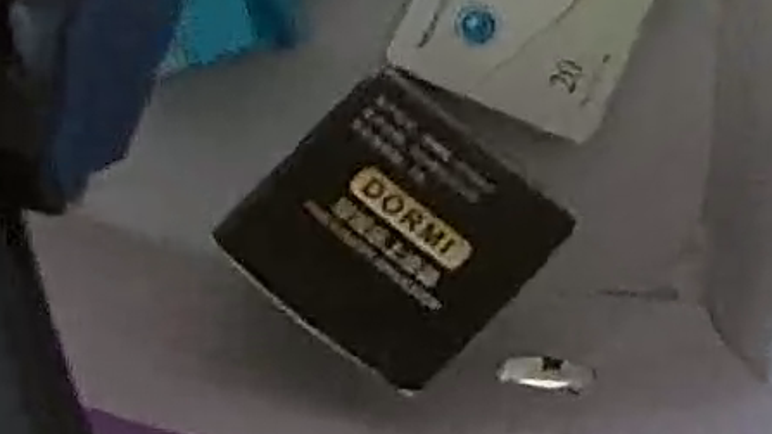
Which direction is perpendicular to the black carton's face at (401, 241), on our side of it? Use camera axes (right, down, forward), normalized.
(-0.06, 0.10, -0.99)

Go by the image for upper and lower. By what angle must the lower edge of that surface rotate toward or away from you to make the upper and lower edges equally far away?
turn it toward me by 7°

